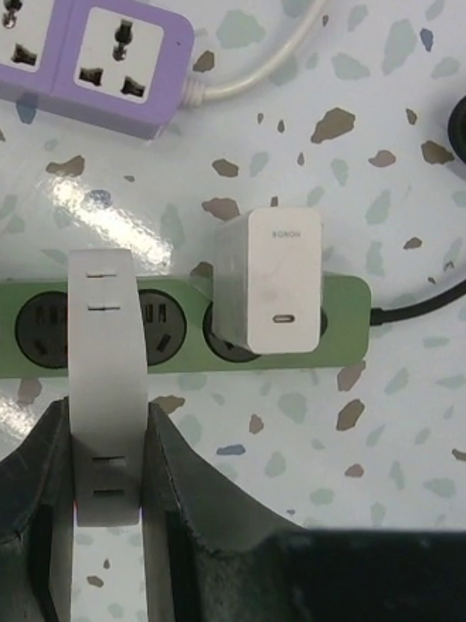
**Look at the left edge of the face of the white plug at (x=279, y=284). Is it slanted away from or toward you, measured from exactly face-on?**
Toward me.

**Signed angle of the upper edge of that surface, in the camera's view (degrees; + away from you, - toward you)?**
-1

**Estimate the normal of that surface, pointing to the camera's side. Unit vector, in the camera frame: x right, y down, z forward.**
x=0.27, y=0.06, z=-0.96

